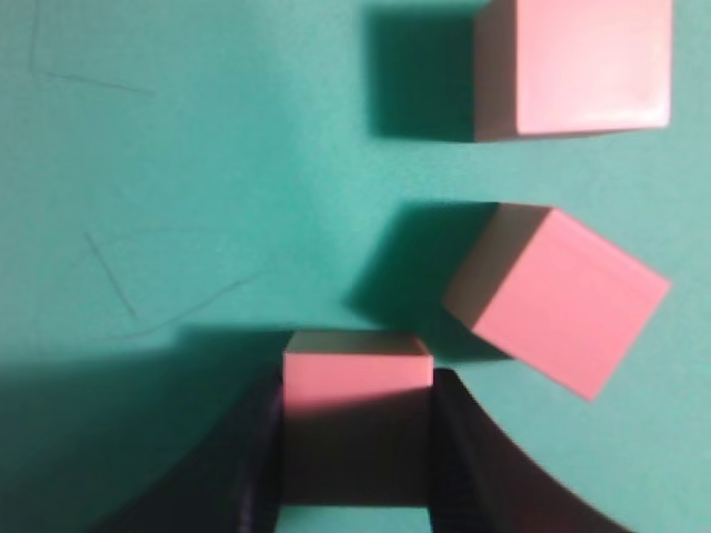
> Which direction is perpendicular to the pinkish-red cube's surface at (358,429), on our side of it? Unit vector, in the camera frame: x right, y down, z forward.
[-0.01, 0.07, -1.00]
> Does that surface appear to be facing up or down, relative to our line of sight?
Down
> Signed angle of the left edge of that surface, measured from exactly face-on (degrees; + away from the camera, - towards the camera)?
0
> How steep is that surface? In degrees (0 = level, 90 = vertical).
8 degrees
